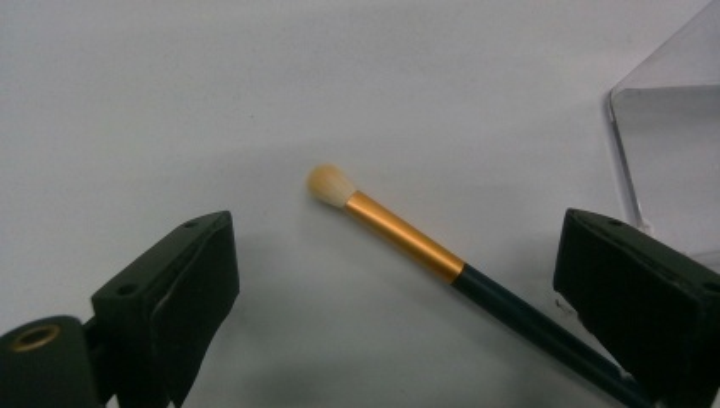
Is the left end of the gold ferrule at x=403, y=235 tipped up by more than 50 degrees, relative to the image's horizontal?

No.

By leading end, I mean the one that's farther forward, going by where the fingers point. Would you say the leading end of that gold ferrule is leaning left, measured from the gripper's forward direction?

Yes.

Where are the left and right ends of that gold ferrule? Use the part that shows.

x=349, y=198 and x=459, y=274

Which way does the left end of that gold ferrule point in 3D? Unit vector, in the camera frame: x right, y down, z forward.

[-0.81, -0.56, 0.17]

